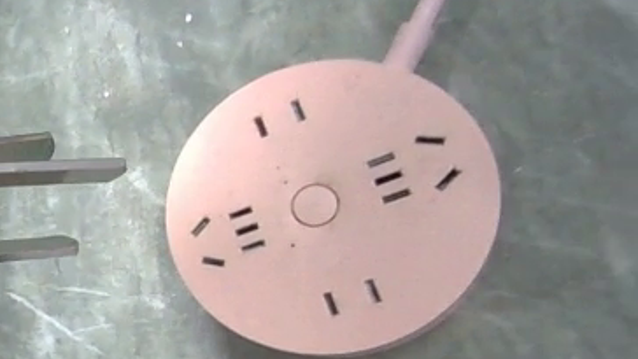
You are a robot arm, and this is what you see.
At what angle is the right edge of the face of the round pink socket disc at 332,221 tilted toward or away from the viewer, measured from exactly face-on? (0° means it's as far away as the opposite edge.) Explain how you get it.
Normal (right, down, forward): x=-0.13, y=-0.20, z=-0.97
Result: toward by 7 deg
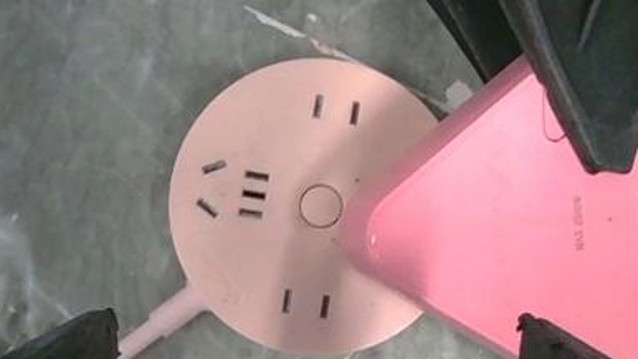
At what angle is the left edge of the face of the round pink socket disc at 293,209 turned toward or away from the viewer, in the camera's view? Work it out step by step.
Normal (right, down, forward): x=0.10, y=-0.12, z=-0.99
Result: toward by 4 deg
